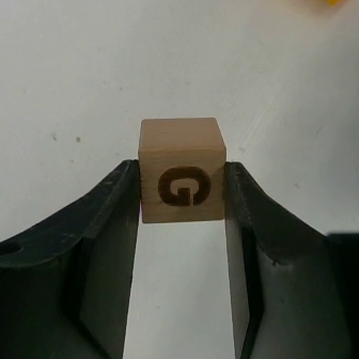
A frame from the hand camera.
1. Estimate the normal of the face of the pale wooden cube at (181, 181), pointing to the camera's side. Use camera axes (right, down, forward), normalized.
[0.10, 0.43, -0.90]
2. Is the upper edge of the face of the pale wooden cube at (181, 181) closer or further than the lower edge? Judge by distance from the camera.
Closer.
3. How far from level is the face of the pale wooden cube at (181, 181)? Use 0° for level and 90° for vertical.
36°.
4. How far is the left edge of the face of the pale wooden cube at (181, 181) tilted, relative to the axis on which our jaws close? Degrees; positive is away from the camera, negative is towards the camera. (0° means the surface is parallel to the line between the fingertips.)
-8
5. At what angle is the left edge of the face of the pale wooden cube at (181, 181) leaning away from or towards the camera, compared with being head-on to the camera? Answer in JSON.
{"direction": "towards", "degrees": 6}
